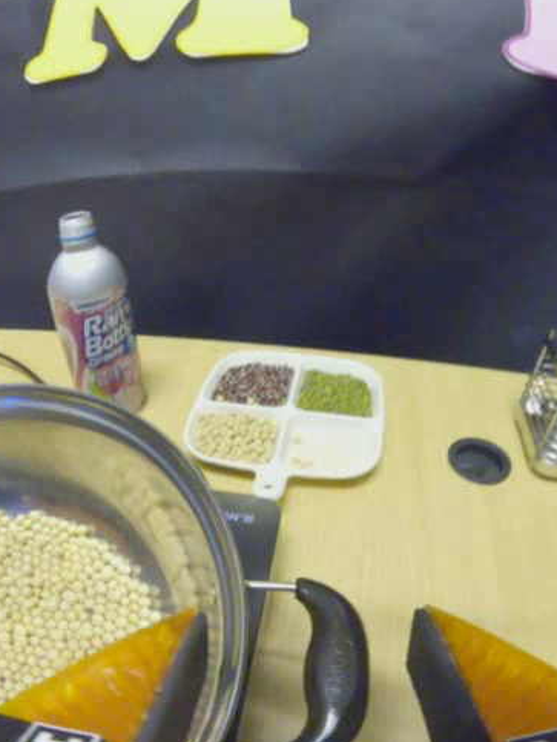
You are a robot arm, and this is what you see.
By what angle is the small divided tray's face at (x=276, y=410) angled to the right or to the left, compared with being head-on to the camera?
2° to the left
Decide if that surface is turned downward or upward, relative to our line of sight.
upward
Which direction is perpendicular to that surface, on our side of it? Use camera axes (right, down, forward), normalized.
(-0.02, -0.82, -0.57)
